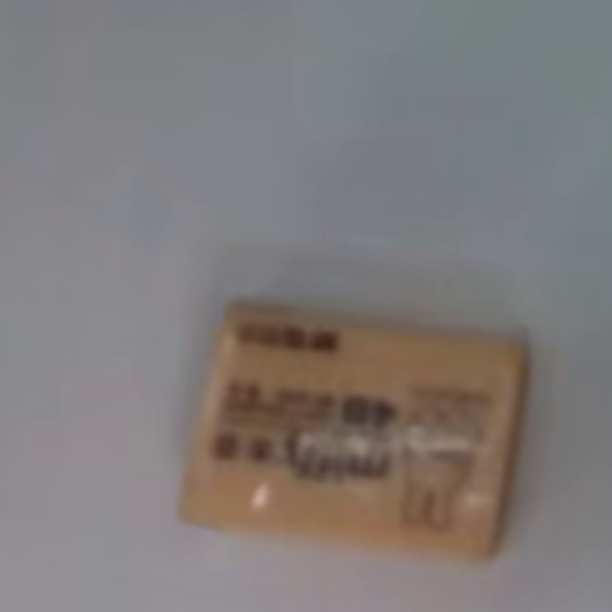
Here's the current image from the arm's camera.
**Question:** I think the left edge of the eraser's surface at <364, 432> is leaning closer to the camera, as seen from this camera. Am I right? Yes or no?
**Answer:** no

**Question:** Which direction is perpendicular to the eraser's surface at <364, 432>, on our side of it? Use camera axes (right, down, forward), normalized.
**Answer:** (-0.21, 0.04, -0.98)

